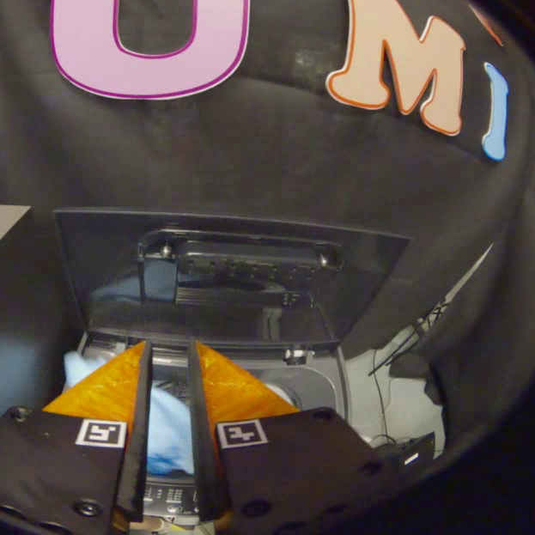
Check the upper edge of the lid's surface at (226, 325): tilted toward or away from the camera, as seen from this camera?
Toward the camera.
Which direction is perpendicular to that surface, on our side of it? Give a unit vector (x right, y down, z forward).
x=0.14, y=0.66, z=-0.73
